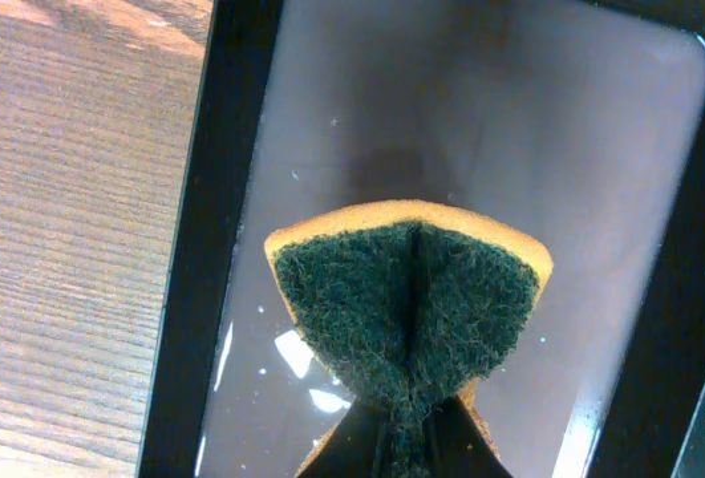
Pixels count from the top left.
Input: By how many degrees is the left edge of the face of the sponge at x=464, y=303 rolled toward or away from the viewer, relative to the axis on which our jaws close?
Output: away by 3°
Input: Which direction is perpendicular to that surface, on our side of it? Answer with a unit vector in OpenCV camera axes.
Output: (-0.18, -0.16, -0.97)
